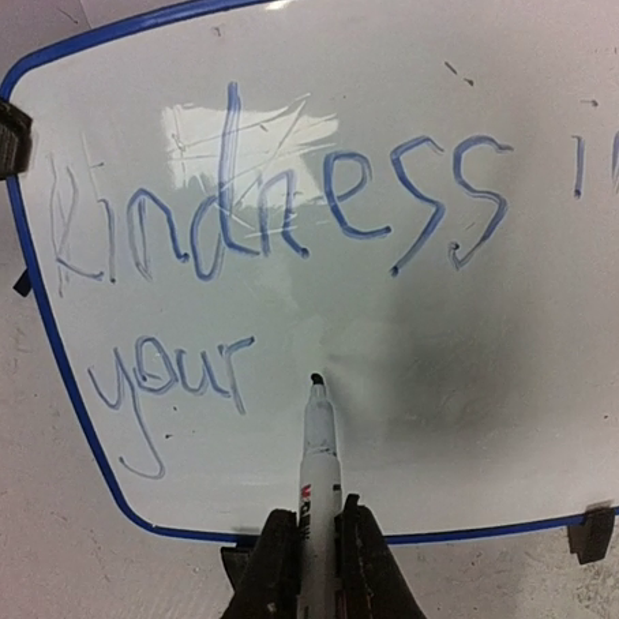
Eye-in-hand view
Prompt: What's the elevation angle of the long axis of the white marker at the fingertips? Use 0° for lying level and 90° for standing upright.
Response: 35 deg

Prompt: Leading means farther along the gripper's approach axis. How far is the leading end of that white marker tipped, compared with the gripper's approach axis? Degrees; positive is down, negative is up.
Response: 7

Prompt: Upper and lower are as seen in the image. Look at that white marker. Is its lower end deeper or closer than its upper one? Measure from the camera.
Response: closer

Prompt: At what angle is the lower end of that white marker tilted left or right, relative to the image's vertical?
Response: 1 deg left

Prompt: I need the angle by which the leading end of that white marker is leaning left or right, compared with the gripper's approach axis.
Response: 1 deg right

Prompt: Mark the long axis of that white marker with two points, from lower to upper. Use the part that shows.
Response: column 316, row 618 and column 321, row 374

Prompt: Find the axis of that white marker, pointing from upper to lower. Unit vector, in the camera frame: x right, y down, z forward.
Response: x=-0.03, y=0.36, z=-0.93

